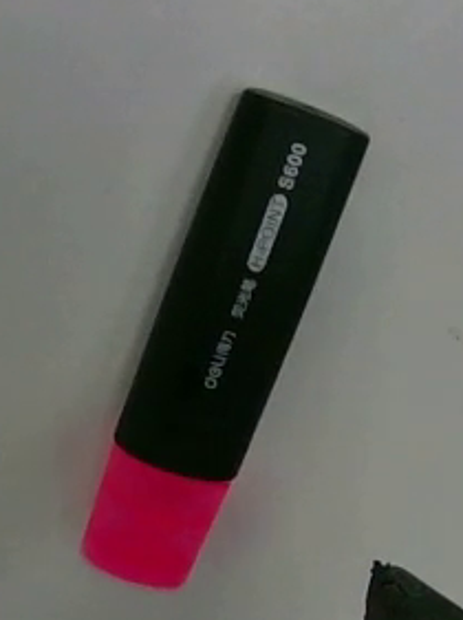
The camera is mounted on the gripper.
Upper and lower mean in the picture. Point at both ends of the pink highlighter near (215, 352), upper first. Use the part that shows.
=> (311, 108) and (126, 580)
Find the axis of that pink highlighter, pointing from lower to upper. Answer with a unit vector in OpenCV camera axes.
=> x=0.35, y=-0.89, z=-0.28
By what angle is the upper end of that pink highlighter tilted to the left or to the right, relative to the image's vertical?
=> 21° right
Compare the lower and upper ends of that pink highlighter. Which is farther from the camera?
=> lower
